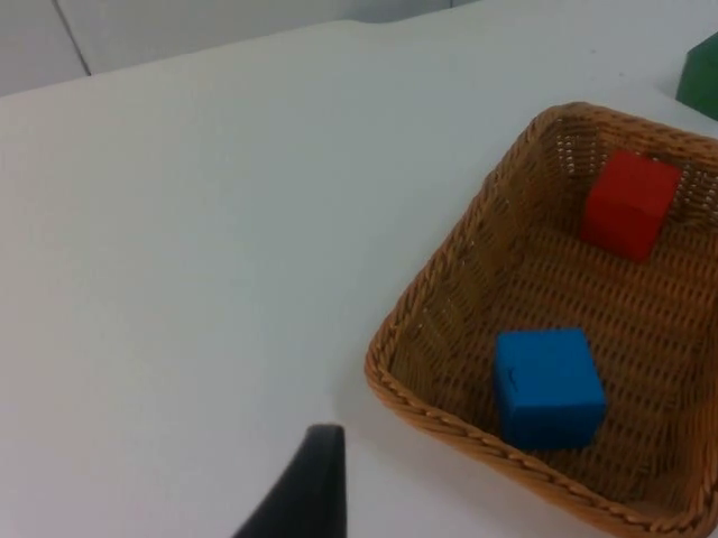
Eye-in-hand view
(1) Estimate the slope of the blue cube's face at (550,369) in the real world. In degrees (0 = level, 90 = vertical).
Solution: 0 degrees
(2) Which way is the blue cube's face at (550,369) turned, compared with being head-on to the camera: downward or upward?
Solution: upward
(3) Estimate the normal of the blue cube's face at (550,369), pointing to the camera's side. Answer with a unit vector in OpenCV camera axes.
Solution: [-0.09, -0.66, -0.75]
